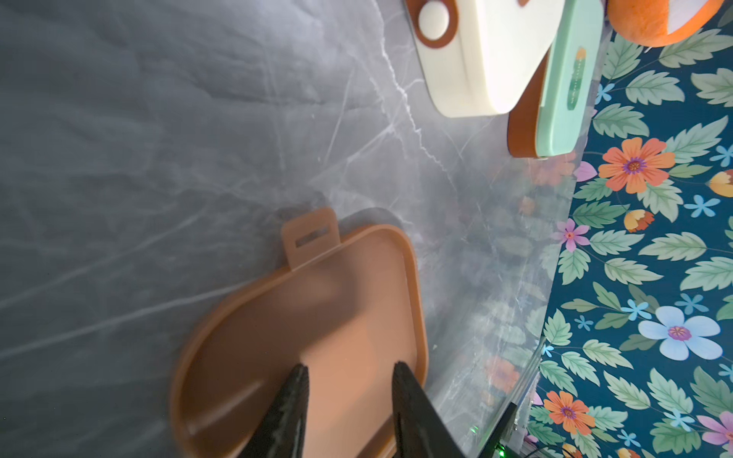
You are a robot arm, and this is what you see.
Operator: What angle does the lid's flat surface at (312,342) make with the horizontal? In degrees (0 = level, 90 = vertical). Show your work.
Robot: Normal (right, down, forward): [0.69, 0.20, -0.69]
Up: [0.70, 0.20, -0.69]
Result: 0°
